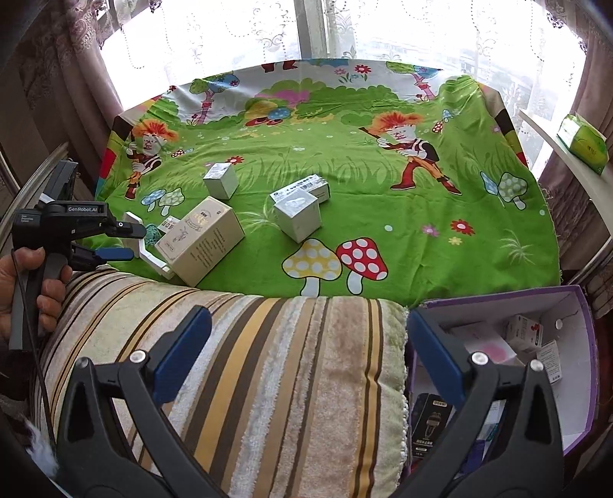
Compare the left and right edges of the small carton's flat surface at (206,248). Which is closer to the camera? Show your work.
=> Normal (right, down, forward): (0.78, 0.41, -0.47)
Result: Left.
